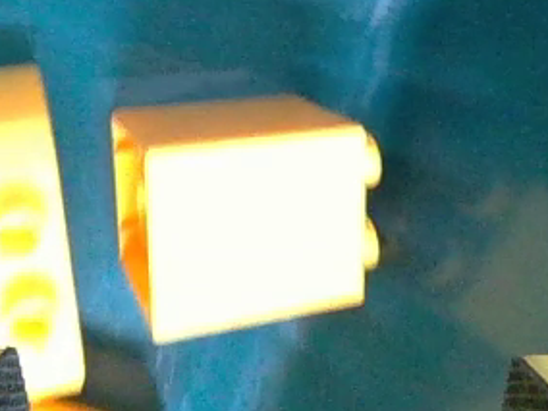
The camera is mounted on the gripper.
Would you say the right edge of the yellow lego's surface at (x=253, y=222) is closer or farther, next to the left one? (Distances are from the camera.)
farther
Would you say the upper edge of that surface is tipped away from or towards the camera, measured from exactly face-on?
towards
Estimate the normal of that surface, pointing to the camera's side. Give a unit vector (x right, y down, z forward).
[0.35, 0.31, -0.89]
